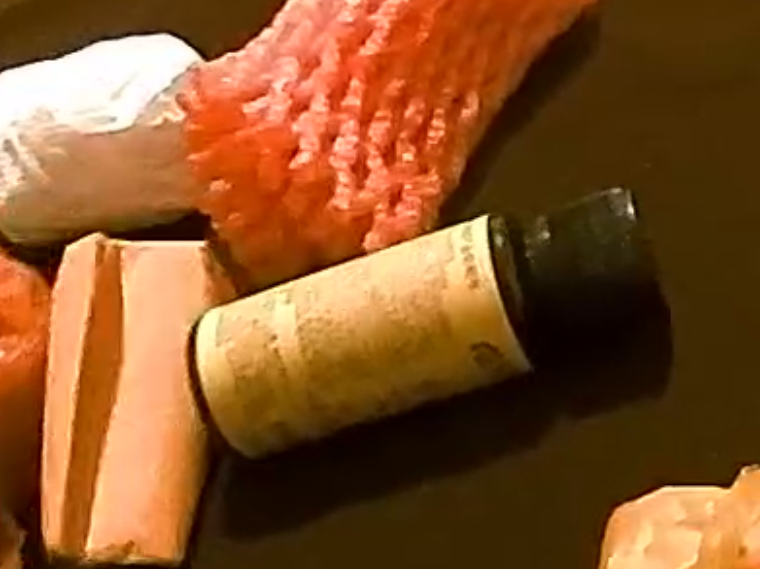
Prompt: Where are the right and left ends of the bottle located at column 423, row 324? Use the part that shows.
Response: column 649, row 248 and column 200, row 403

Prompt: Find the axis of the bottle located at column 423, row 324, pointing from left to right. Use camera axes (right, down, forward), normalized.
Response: x=0.92, y=-0.31, z=-0.24

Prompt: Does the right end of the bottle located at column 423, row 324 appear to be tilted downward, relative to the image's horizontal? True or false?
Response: False

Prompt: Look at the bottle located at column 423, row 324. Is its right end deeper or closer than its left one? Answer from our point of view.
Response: Closer

